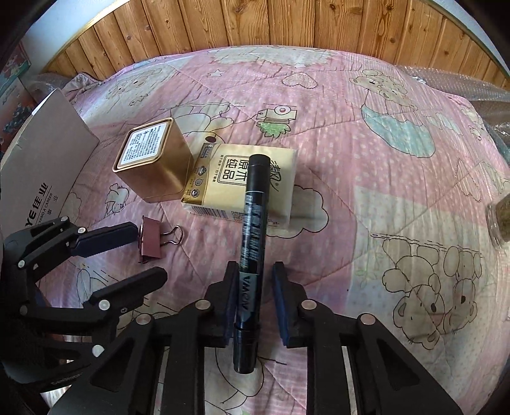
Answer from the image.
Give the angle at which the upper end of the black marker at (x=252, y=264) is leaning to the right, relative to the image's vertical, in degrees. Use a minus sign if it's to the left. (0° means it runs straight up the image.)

5

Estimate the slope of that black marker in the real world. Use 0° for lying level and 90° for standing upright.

15°.

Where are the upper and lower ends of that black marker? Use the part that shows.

(x=260, y=154) and (x=243, y=373)

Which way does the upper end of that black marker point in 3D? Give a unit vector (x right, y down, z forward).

(0.08, -0.98, 0.18)

